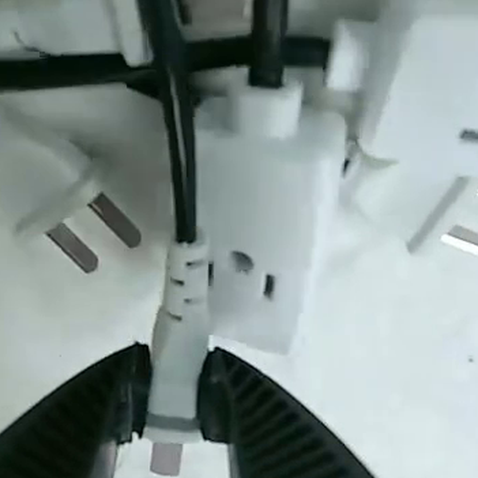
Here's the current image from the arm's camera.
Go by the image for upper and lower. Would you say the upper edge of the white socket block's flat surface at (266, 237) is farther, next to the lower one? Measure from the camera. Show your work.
Normal (right, down, forward): x=-0.25, y=0.47, z=-0.85
Result: no

